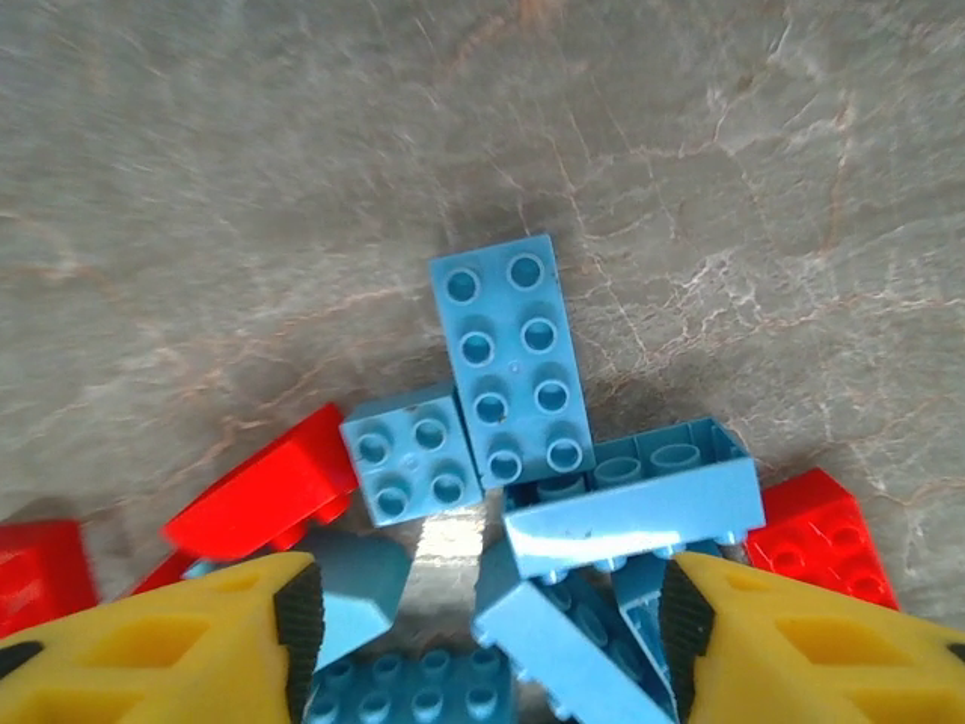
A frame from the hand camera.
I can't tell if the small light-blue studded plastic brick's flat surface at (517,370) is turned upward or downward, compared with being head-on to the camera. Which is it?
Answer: Down
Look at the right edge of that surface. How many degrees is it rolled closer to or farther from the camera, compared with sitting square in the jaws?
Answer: 3 degrees closer
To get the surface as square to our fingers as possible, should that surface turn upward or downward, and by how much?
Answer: Turn it 14 degrees down
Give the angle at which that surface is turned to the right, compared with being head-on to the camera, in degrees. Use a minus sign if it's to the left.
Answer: -1
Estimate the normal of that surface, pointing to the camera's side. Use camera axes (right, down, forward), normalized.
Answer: x=-0.07, y=0.21, z=-0.98
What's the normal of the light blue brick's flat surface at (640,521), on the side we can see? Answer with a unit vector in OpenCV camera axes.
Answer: x=-0.05, y=0.23, z=-0.97
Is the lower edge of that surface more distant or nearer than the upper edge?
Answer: More distant
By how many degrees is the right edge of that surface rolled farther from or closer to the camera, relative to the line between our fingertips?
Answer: 2 degrees closer
